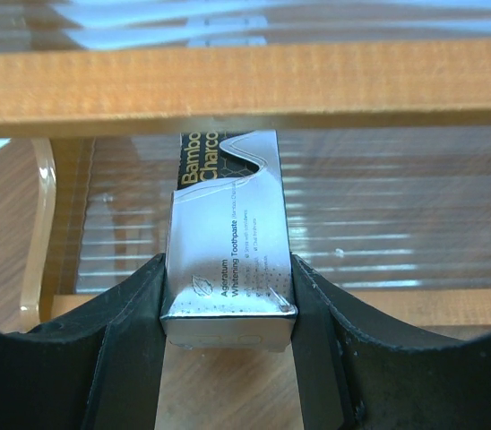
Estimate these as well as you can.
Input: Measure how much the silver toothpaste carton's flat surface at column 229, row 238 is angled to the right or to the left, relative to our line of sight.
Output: right by 1°
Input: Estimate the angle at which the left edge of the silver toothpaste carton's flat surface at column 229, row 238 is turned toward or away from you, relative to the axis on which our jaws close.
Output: toward by 1°
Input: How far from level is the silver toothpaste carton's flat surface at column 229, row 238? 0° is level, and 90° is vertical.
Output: 12°
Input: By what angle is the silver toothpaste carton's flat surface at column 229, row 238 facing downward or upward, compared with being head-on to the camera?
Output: up by 29°
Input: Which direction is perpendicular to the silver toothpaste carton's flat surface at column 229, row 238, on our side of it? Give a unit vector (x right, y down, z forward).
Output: (0.05, -0.54, -0.84)
